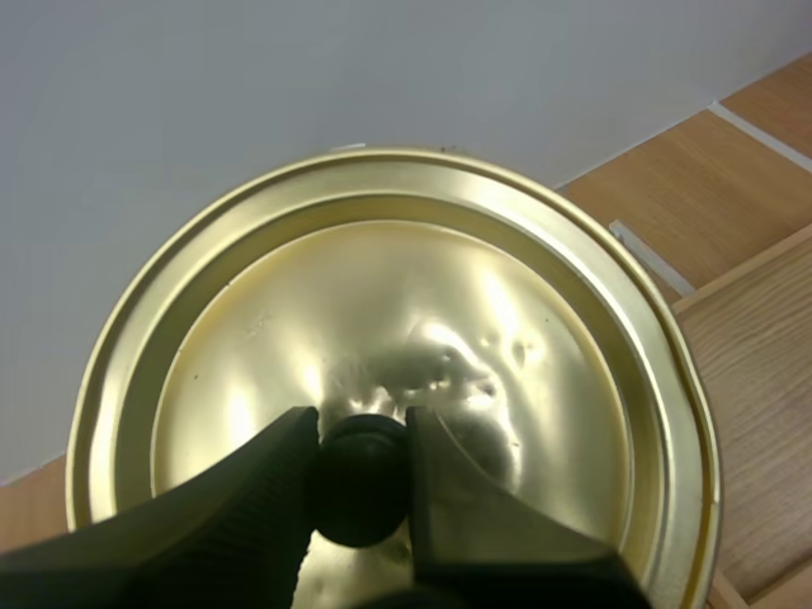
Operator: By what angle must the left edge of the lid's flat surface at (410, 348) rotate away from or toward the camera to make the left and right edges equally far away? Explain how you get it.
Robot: Normal (right, down, forward): (-0.11, -0.07, -0.99)
Result: turn it toward the camera by 6°
